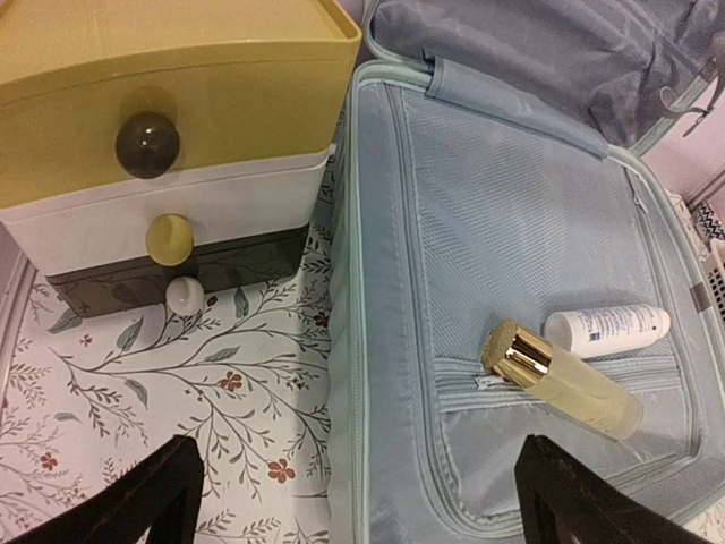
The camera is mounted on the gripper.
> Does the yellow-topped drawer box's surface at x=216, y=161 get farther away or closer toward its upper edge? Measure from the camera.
Closer.
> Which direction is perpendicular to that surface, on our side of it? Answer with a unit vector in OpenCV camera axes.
(0.36, 0.85, -0.39)
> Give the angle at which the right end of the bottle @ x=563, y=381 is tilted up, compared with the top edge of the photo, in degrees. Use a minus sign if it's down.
-30
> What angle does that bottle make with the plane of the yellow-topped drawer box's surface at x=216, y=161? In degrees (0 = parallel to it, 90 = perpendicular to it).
45°.
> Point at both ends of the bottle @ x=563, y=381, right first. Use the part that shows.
x=639, y=426 and x=488, y=337
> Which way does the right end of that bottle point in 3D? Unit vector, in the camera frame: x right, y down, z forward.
(0.86, 0.50, 0.06)
